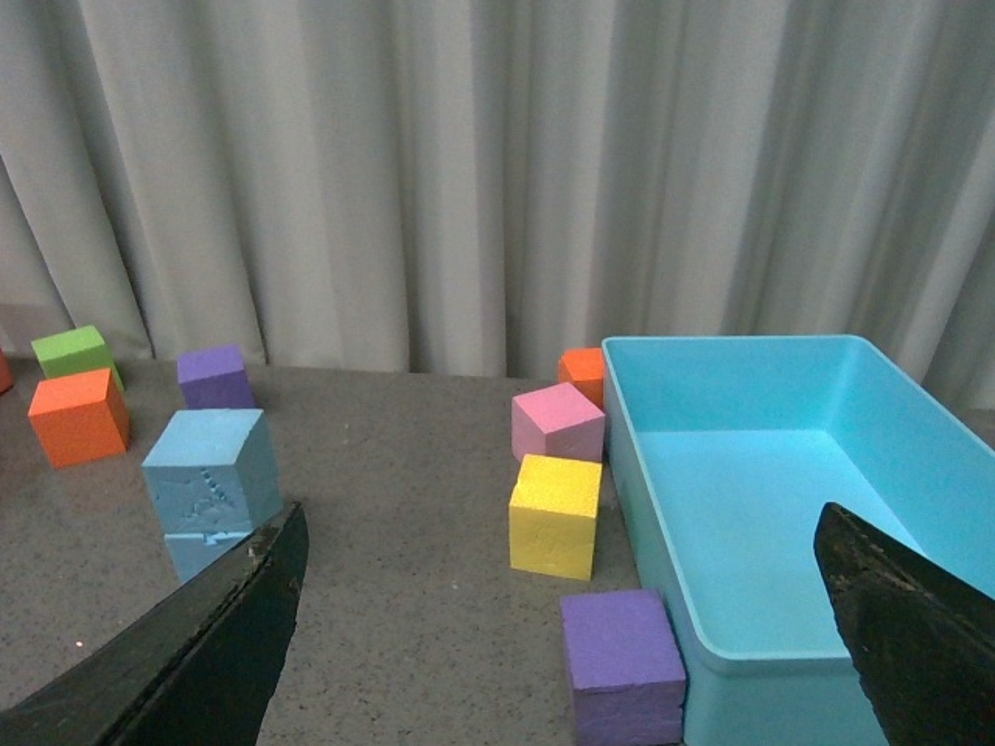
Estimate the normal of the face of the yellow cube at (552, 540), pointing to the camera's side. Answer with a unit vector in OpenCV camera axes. [-0.23, 0.51, -0.83]
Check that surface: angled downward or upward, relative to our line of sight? Down
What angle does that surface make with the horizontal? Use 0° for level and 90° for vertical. 89 deg
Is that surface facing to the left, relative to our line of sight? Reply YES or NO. YES
